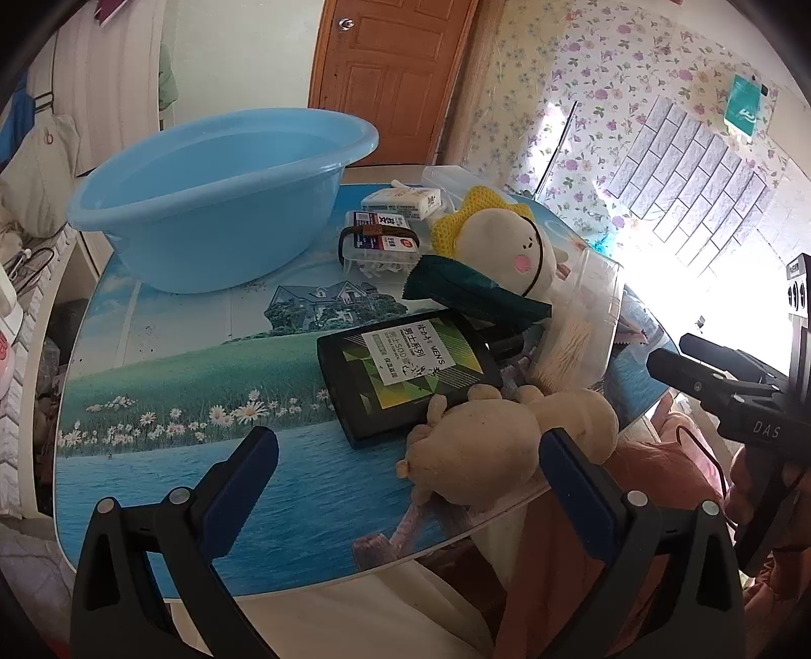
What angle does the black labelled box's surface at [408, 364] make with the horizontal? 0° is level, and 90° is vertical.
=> 4°
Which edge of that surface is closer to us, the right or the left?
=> Left
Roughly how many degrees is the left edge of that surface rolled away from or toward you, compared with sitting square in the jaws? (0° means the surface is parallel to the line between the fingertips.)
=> Toward by 12°
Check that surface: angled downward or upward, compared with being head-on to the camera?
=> Up
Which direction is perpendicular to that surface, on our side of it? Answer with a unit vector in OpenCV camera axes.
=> x=0.22, y=-0.61, z=-0.76
